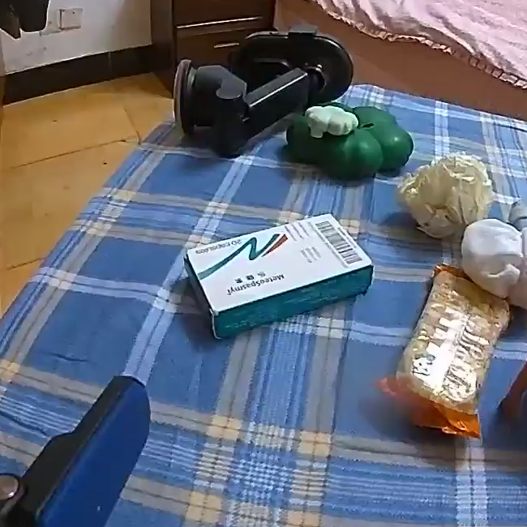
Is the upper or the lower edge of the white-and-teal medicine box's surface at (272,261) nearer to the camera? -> lower
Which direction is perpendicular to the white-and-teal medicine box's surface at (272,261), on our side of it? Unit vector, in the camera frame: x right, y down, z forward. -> (0.01, -0.74, -0.67)
